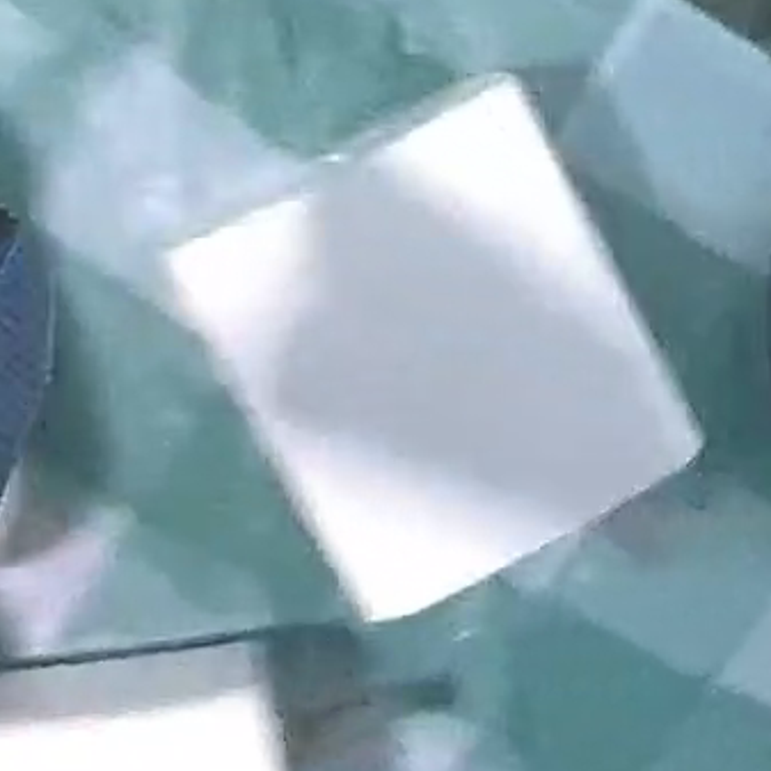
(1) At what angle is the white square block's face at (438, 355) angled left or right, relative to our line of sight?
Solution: Right by 7°.
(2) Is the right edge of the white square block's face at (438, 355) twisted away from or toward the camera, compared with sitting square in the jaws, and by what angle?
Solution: Away from the camera by 6°.
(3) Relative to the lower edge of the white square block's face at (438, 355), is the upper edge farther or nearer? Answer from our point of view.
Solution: Nearer.
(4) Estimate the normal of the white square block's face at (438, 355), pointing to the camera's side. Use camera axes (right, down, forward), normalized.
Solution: [0.09, 0.26, -0.96]
